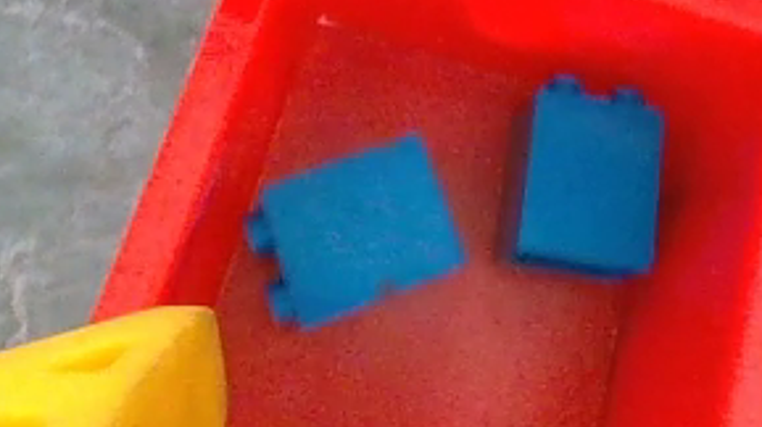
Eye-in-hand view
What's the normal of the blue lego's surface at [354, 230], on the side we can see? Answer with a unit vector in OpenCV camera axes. x=0.06, y=-0.08, z=-0.99
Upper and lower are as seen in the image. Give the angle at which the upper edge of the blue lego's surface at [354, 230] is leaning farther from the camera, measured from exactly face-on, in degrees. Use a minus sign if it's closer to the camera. 4
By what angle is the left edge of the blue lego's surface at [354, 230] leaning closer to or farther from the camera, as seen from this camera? closer by 2°
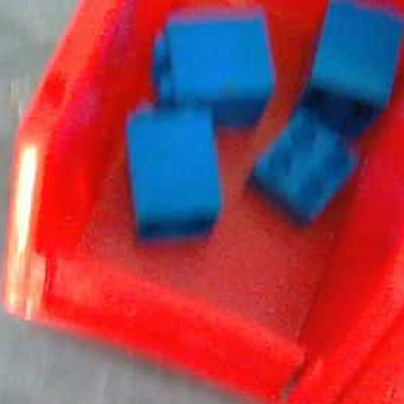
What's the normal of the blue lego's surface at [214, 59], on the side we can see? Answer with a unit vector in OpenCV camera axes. x=0.13, y=-0.34, z=-0.93
